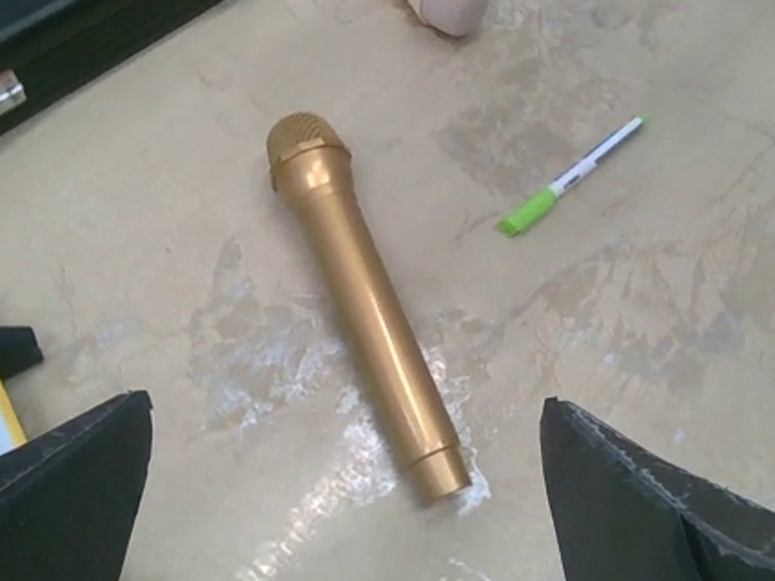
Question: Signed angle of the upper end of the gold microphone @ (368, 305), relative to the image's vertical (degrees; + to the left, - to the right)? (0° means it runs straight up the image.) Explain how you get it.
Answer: Ends: upper (288, 116); lower (448, 495)
Result: 23

